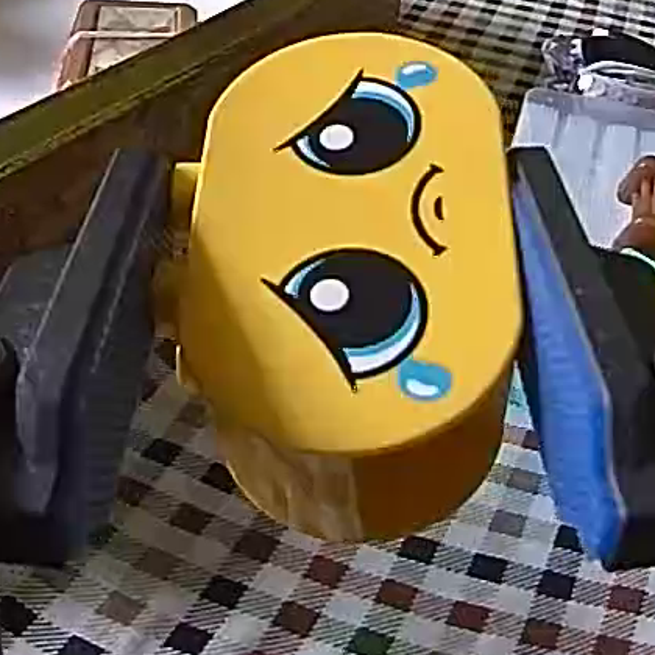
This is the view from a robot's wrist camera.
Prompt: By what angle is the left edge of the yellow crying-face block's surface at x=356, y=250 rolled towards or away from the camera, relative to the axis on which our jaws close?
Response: 5 deg away from the camera

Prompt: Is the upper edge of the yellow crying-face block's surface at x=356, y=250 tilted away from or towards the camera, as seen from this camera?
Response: Away from the camera

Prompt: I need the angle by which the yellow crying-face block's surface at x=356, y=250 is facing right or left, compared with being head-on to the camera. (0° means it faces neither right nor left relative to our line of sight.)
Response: 4 deg left

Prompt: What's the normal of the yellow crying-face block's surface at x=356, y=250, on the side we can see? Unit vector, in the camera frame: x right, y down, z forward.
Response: x=-0.07, y=-0.49, z=-0.87

